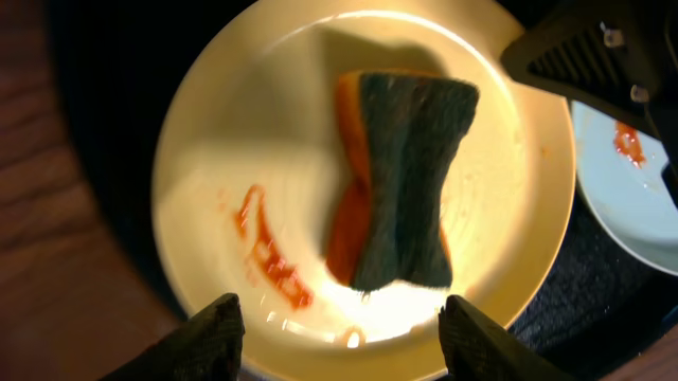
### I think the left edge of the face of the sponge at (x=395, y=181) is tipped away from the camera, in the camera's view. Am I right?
No.

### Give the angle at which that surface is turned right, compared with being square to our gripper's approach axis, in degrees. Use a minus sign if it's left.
7

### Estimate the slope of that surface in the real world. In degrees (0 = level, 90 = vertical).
3°.

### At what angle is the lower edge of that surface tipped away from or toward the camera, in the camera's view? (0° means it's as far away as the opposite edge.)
14° away.

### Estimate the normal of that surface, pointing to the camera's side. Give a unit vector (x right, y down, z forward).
x=0.11, y=0.25, z=-0.96

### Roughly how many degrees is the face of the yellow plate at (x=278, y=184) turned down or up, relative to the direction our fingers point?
14° up.

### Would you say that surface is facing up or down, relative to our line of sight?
Down.

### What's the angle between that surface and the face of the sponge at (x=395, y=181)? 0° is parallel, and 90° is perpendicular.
5°.

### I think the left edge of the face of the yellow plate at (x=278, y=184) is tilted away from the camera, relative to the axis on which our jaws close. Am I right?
No.

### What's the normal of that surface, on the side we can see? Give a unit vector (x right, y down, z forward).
x=0.19, y=0.20, z=-0.96

